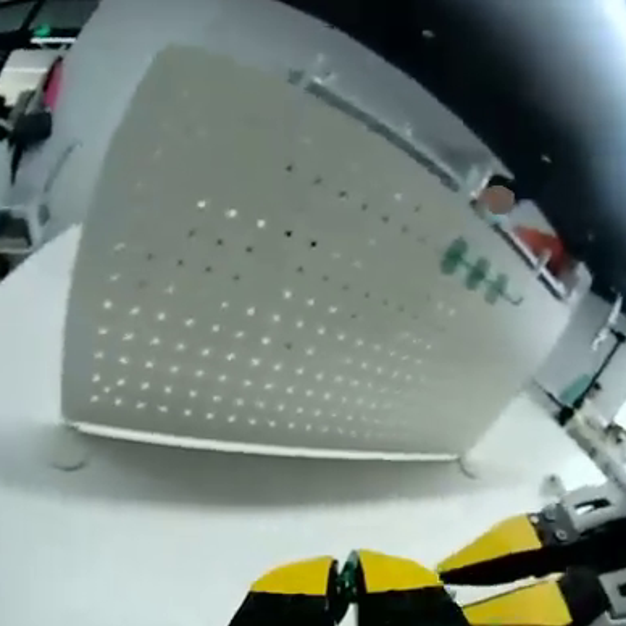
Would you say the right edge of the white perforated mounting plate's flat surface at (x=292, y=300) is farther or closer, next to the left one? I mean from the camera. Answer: farther
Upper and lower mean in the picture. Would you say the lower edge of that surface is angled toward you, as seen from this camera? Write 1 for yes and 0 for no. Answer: 0
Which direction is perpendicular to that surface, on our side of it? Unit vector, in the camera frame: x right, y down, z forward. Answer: x=0.33, y=0.45, z=-0.83
